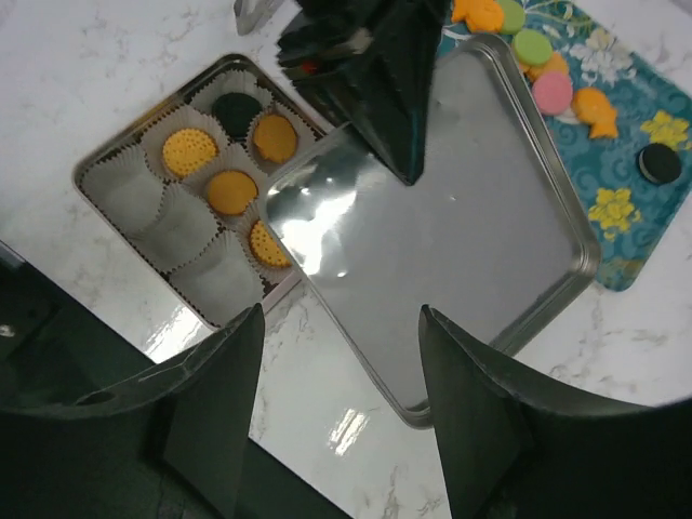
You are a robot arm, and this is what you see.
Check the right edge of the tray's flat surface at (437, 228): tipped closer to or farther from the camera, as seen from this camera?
farther

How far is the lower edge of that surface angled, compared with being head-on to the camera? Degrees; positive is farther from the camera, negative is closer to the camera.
3

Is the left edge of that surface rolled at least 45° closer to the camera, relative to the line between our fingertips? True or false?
false

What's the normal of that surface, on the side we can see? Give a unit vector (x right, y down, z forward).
(0.37, 0.10, -0.92)

